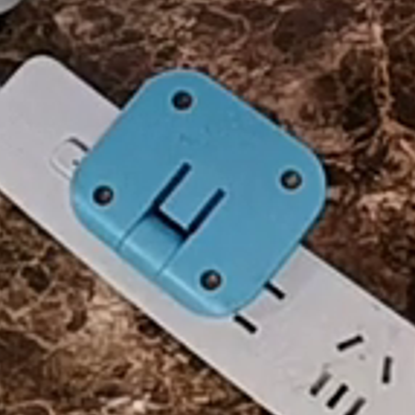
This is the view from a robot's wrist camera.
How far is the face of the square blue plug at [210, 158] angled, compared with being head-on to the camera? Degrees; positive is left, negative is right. 3
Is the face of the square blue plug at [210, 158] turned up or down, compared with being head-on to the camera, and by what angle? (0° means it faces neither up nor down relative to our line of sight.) 12 degrees up
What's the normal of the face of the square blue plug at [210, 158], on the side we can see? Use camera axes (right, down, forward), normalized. (-0.05, -0.15, -0.99)
